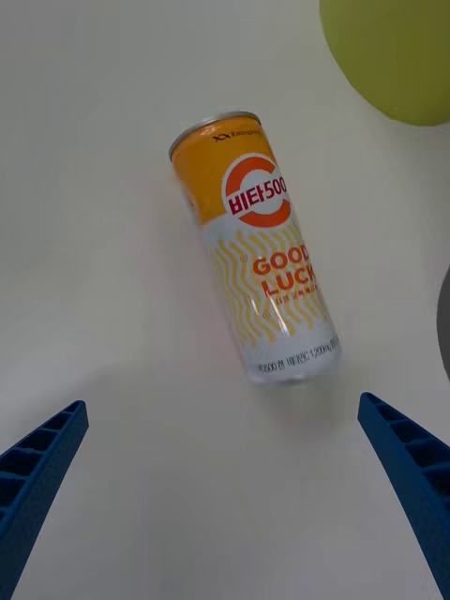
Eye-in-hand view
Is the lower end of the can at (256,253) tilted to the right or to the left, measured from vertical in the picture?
right
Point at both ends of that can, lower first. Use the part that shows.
(297,380) and (212,117)
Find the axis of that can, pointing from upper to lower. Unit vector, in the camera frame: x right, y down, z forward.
(0.31, 0.95, 0.02)
